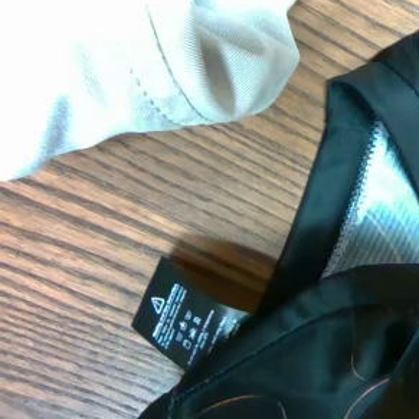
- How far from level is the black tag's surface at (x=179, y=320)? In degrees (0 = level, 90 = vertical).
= 24 deg
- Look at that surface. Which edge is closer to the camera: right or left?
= right
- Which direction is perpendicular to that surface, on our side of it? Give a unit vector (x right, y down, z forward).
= x=-0.64, y=0.02, z=-0.77
